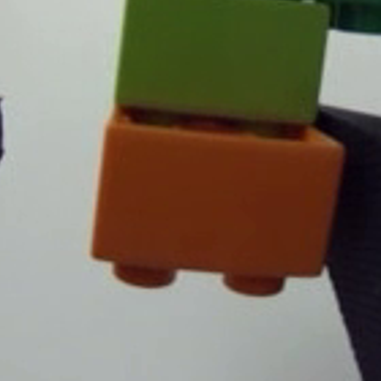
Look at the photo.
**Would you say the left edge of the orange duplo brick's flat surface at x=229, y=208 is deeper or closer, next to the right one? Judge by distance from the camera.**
Closer.

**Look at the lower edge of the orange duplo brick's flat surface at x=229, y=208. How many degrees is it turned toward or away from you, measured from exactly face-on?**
22° away.

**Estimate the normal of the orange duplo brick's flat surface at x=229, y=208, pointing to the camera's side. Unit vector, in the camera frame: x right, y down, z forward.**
x=0.09, y=0.35, z=-0.93

